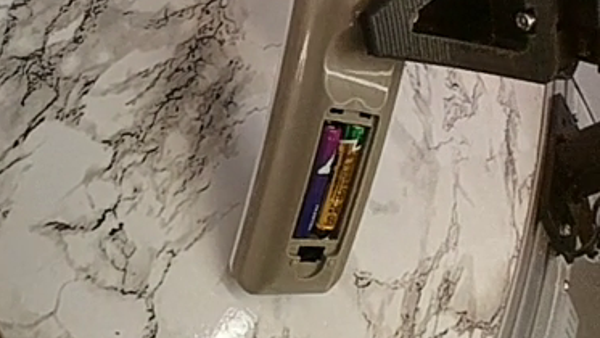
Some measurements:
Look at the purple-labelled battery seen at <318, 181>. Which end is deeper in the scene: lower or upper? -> the lower end
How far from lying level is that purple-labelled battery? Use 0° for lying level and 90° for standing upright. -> 40 degrees
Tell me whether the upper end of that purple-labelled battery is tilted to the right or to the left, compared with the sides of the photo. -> to the right
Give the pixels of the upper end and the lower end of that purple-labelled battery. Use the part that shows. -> <333, 123> and <302, 238>
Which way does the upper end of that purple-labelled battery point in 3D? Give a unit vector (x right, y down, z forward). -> (0.24, -0.92, -0.32)
